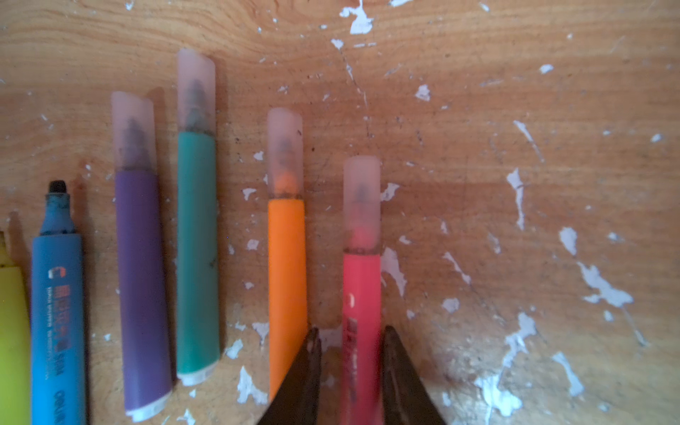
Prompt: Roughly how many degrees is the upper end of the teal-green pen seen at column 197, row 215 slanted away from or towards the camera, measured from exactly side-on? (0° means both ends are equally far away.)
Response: 7 degrees away

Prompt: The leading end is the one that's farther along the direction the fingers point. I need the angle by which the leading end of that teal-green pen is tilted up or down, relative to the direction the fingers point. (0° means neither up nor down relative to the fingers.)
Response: 57 degrees up

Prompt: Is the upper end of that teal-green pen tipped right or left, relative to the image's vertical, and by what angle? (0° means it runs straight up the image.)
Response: 0 degrees

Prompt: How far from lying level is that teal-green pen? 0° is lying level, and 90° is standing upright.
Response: 0 degrees

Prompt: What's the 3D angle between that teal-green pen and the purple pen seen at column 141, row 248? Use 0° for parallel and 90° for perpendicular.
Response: 5 degrees

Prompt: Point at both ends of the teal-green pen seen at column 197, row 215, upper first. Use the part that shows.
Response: column 197, row 51 and column 198, row 384

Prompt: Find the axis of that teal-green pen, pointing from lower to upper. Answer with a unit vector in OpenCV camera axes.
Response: x=-0.07, y=-0.99, z=0.08

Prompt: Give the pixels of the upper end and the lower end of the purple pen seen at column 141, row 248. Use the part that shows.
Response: column 132, row 94 and column 149, row 417

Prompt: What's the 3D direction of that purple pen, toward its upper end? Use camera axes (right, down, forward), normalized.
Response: x=-0.15, y=-0.98, z=0.09

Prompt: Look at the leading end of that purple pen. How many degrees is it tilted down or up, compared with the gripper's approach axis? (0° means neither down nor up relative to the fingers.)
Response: 57 degrees up

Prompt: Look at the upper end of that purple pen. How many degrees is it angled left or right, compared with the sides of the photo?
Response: 3 degrees left

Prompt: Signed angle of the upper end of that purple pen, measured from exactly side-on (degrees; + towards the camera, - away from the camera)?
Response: -4

